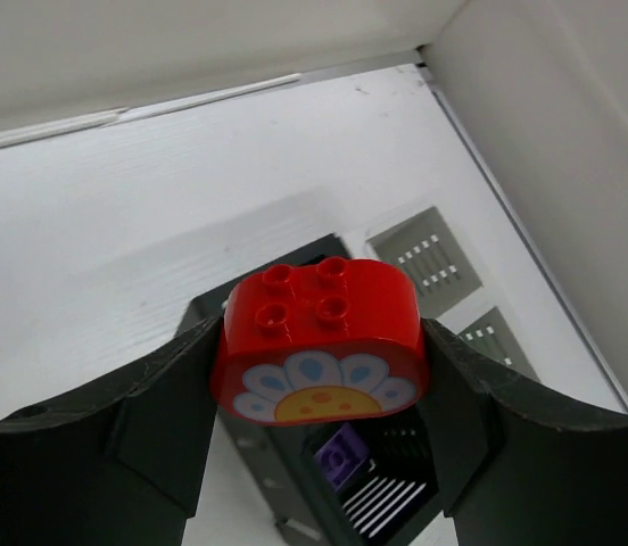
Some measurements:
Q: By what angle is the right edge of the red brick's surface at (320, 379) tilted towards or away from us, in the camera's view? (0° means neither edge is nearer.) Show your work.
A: Normal (right, down, forward): (-0.02, 0.69, -0.72)
Result: 0°
